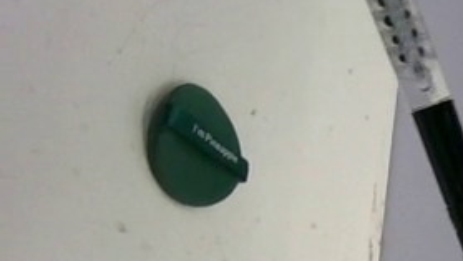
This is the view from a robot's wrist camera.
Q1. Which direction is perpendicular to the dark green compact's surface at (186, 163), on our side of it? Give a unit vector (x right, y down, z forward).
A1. [0.70, 0.20, -0.69]

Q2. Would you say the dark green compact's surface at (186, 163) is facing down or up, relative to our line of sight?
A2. down

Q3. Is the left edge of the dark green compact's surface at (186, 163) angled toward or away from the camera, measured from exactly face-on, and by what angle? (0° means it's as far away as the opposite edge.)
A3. toward by 43 deg

